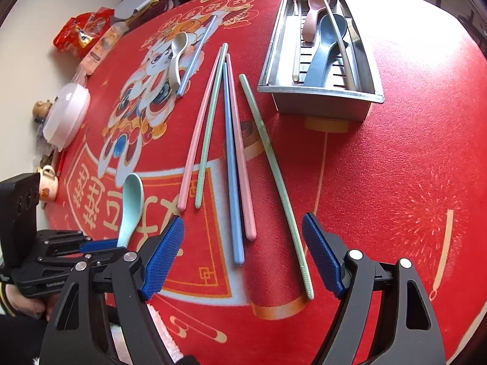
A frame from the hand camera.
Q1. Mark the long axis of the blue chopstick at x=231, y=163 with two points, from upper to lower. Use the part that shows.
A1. x=225, y=62 and x=239, y=265

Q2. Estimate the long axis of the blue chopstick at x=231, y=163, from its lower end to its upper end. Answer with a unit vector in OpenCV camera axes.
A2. (-0.09, -0.95, 0.29)

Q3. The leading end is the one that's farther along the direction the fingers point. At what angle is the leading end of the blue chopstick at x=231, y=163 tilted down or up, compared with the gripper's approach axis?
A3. 55 degrees up

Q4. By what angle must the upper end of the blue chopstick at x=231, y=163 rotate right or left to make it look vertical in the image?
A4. Turn it 4 degrees right

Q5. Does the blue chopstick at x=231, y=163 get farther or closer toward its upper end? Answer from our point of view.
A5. Farther

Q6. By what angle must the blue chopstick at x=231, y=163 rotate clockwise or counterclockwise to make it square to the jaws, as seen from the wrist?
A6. Turn it 6 degrees clockwise

